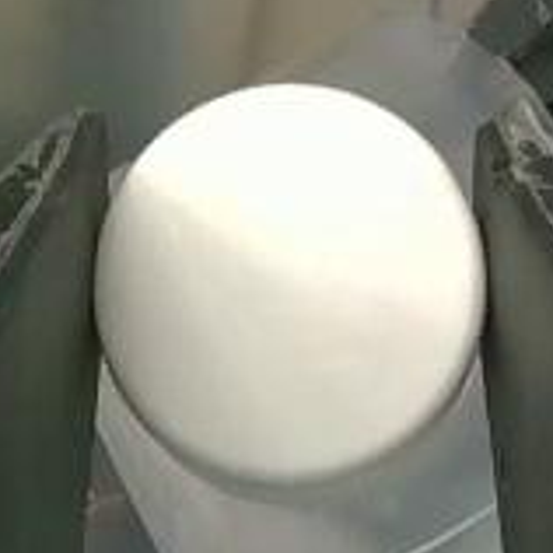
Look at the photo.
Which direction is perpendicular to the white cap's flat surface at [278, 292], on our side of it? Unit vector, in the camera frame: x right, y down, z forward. [-0.02, -0.33, -0.94]
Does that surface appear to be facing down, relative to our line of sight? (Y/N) N
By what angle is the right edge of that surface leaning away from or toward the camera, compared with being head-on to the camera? toward the camera by 1 degree
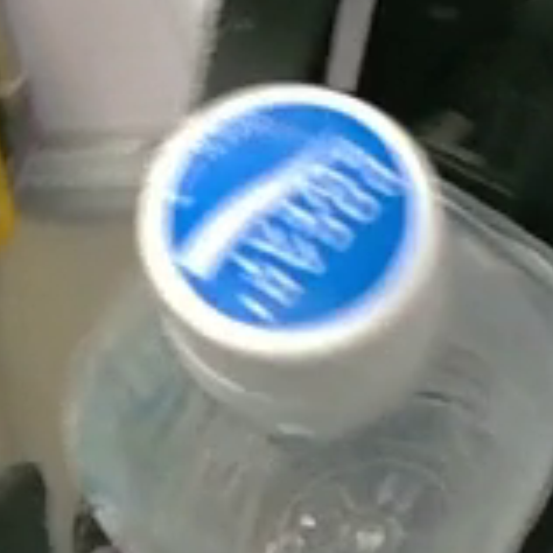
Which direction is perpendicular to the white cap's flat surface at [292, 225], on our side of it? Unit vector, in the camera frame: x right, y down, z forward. [-0.03, -0.31, -0.95]
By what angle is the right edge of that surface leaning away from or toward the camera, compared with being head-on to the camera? toward the camera by 1 degree
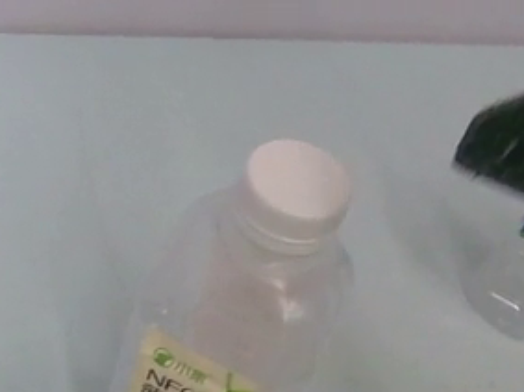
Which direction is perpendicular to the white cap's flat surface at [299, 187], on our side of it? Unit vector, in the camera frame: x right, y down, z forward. [0.31, -0.65, -0.69]
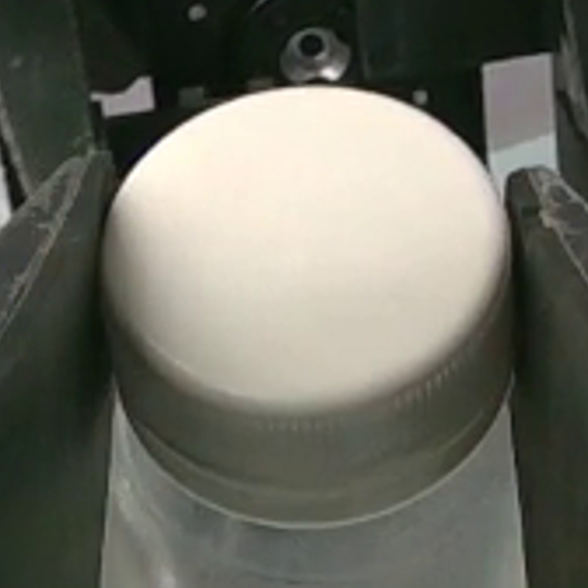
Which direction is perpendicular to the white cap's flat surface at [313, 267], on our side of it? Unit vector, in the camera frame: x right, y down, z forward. [-0.05, -0.59, -0.81]
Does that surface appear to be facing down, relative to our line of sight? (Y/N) N
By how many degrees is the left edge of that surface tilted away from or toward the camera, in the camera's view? away from the camera by 3 degrees
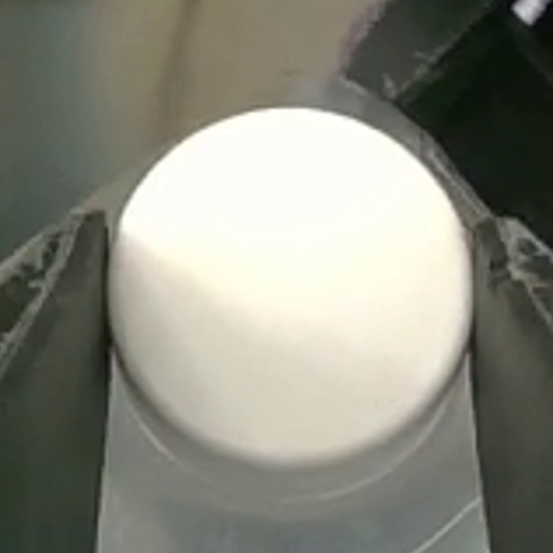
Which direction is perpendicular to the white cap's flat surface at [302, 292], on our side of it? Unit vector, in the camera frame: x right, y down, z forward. [0.02, -0.29, -0.96]
